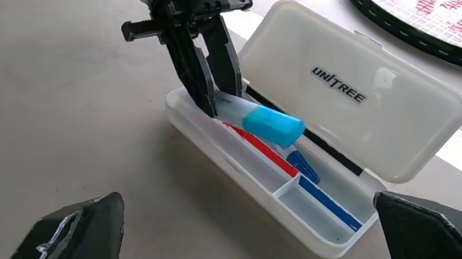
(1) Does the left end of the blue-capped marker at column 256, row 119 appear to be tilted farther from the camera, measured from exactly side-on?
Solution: yes
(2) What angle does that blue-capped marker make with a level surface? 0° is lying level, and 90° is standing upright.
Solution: 10 degrees
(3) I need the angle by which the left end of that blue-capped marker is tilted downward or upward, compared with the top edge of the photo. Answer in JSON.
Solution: {"direction": "up", "degrees": 23}
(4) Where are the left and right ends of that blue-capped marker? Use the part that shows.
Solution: column 213, row 101 and column 300, row 138
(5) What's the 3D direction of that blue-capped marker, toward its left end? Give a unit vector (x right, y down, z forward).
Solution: [-0.81, -0.37, 0.46]
